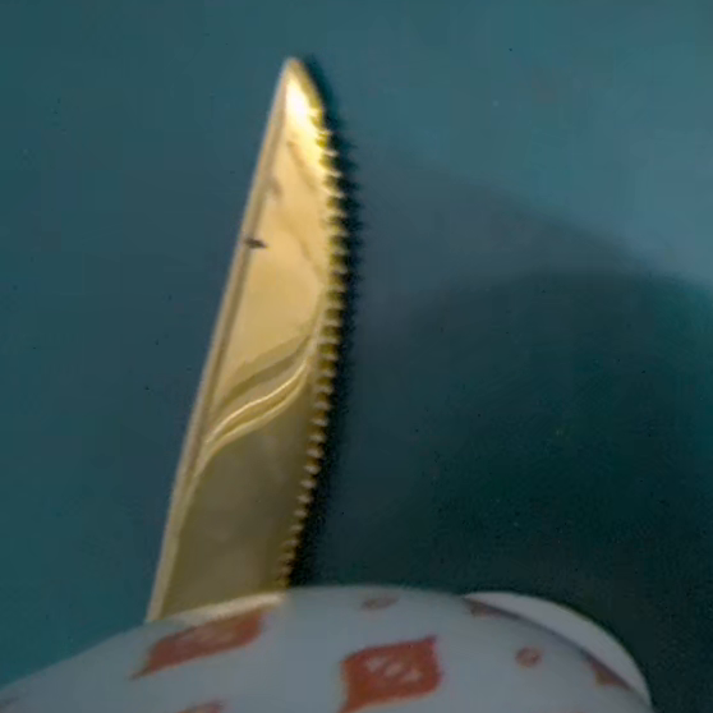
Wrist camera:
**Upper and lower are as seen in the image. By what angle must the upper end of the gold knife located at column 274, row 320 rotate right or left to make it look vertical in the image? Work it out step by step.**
Ends: upper column 316, row 63; lower column 229, row 604
Result: turn it left by 9 deg

